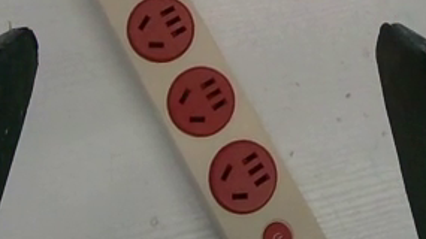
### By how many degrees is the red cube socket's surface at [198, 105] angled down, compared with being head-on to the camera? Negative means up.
-1

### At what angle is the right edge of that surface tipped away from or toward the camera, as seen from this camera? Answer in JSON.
{"direction": "away", "degrees": 11}

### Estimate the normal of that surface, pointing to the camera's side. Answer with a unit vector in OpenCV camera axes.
[0.21, 0.00, -0.98]

